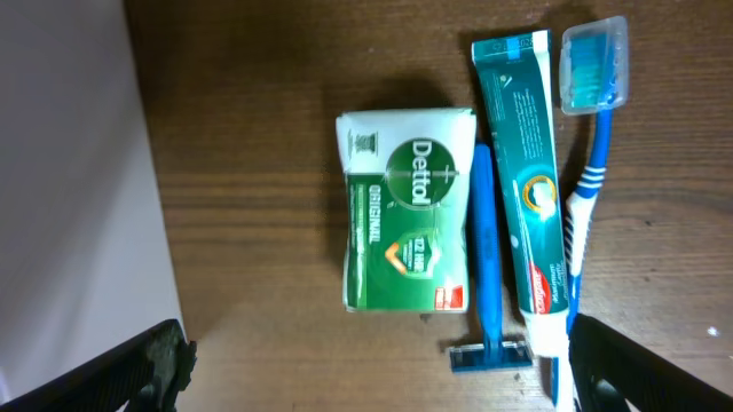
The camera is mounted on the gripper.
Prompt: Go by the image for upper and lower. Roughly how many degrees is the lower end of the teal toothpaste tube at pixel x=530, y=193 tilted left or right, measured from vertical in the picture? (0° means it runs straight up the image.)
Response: 8 degrees right

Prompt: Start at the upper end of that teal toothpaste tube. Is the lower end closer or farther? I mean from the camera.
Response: farther

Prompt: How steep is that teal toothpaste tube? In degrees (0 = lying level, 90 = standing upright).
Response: 5 degrees

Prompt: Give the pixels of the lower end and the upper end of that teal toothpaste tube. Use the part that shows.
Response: x=553, y=356 and x=507, y=33

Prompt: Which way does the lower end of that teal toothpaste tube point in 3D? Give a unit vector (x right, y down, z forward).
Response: x=0.18, y=0.98, z=0.09

